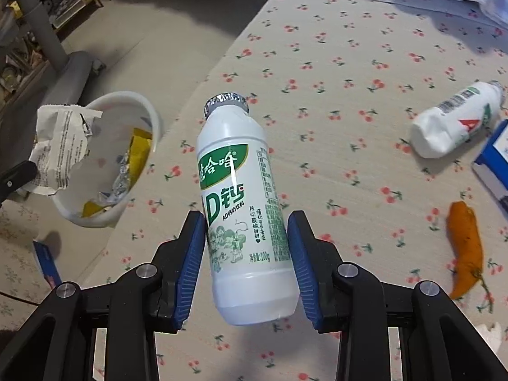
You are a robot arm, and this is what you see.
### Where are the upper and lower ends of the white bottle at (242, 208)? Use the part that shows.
(226, 92) and (260, 323)

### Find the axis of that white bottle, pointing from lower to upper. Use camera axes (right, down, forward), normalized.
[-0.15, -0.93, 0.33]

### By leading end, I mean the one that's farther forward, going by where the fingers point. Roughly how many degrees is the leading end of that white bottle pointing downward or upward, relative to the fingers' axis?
upward by 47 degrees

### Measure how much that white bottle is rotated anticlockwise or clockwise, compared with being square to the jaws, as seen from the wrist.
anticlockwise by 11 degrees

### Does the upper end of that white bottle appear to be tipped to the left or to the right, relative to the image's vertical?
to the left

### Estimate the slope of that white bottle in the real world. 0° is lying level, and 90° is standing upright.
2 degrees

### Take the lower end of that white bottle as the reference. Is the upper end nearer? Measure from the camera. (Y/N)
N

